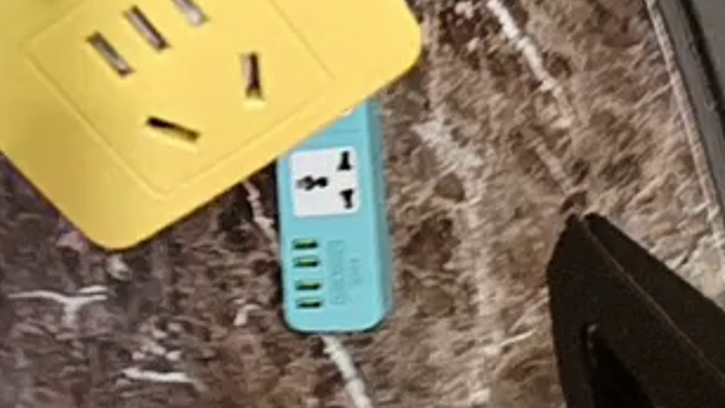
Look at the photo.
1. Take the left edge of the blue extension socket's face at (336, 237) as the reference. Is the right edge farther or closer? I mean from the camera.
closer
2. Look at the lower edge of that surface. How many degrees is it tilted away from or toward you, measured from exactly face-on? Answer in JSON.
{"direction": "away", "degrees": 4}
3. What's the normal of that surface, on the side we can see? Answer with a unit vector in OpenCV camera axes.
x=-0.24, y=0.02, z=-0.97
